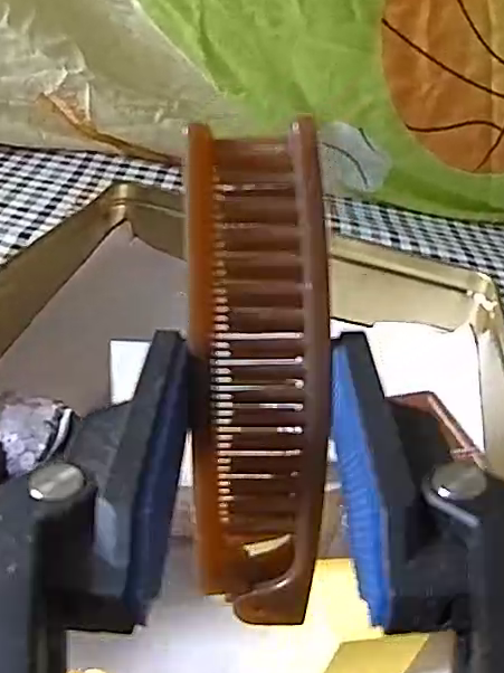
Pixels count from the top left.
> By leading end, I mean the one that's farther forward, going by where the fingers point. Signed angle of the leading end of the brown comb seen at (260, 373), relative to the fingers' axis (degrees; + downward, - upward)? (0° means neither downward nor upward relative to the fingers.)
-73
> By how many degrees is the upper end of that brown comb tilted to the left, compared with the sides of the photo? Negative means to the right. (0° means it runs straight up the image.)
1
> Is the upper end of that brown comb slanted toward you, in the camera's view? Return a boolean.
True
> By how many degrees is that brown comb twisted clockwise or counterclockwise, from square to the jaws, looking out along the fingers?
CCW by 1°.
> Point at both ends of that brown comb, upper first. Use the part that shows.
(257, 119) and (262, 624)
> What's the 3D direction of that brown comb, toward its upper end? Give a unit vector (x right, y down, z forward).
(-0.01, -0.98, -0.19)
